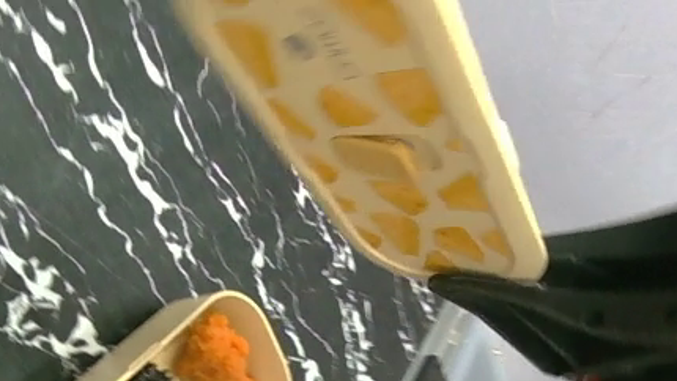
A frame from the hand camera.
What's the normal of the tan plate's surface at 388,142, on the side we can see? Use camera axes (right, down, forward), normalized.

x=-0.40, y=0.76, z=-0.51

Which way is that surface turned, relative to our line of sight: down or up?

Down.

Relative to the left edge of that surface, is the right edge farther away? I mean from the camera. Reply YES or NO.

NO

